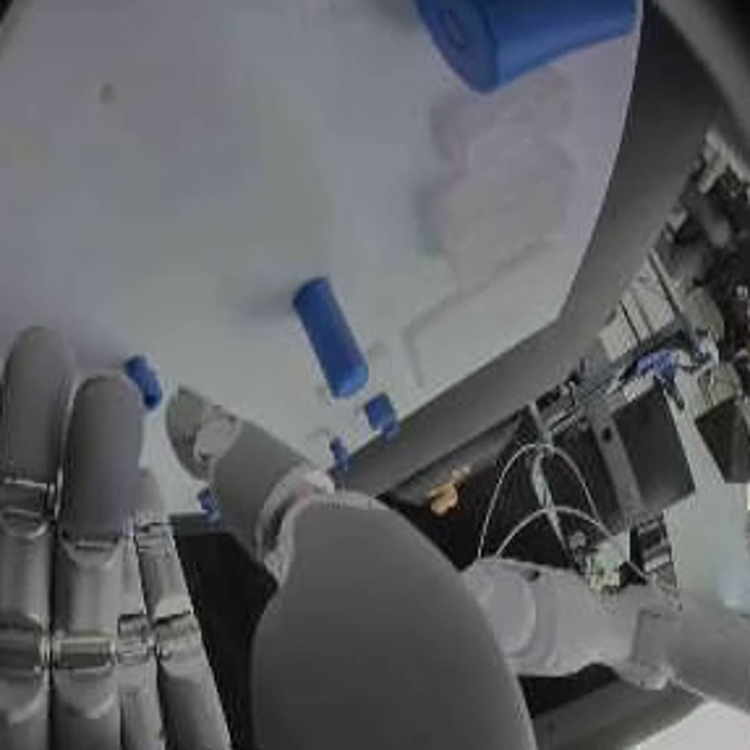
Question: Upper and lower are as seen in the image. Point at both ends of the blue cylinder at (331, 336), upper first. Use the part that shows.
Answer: (305, 282) and (355, 391)

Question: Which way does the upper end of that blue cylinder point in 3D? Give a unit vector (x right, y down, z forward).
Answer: x=-0.45, y=-0.82, z=0.36

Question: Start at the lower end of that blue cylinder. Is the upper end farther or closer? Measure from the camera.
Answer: Farther.

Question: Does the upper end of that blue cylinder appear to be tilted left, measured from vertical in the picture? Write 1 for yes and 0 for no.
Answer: 1

